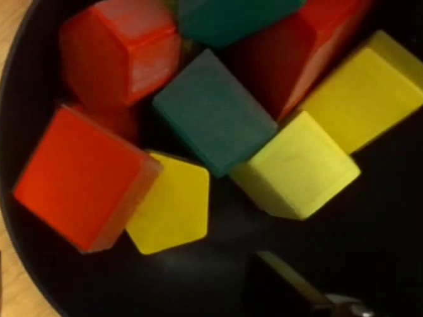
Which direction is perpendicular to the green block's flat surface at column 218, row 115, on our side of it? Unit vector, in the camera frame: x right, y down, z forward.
(0.19, 0.07, -0.98)
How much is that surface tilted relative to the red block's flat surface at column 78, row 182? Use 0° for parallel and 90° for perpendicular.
11°
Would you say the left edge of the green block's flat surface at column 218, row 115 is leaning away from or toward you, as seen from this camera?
toward me
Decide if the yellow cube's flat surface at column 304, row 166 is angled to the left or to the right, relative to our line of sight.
to the right
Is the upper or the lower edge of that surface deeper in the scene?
the lower edge
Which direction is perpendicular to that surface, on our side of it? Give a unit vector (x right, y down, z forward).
(0.19, 0.11, -0.97)
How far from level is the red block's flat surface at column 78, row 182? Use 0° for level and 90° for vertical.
12°
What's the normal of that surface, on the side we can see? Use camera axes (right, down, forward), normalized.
(0.00, 0.00, -1.00)
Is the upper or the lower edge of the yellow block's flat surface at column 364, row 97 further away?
the lower edge
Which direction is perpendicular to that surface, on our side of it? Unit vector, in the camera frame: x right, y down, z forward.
(-0.24, 0.35, -0.91)
